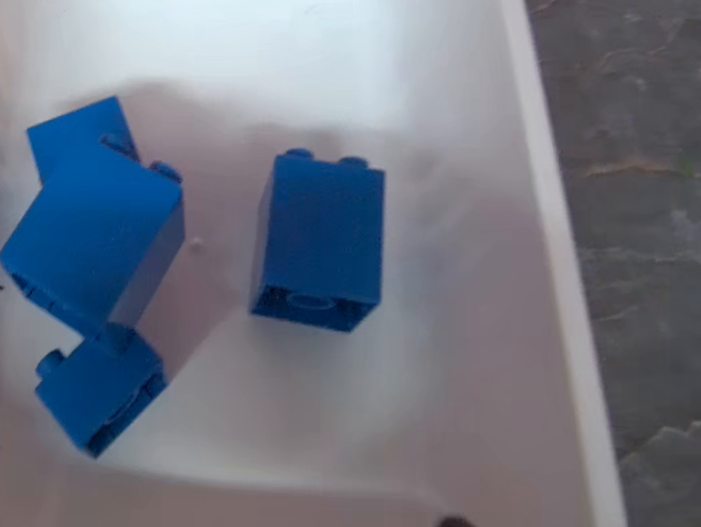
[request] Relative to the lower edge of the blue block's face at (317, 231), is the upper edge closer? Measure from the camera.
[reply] Nope
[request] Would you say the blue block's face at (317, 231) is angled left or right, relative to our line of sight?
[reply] Right
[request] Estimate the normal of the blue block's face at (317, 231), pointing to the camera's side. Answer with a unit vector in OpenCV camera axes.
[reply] [0.23, -0.36, -0.91]
